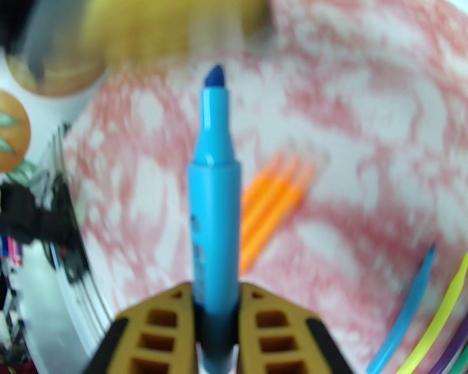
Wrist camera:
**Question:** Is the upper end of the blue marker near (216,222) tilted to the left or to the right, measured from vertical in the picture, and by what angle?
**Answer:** 0°

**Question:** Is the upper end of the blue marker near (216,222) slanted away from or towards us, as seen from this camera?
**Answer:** towards

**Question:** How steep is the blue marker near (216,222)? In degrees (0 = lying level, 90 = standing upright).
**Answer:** 23°

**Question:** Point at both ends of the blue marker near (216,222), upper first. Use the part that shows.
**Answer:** (216,65) and (217,373)

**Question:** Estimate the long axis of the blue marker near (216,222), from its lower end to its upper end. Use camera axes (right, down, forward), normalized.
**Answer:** [0.01, -0.99, -0.17]

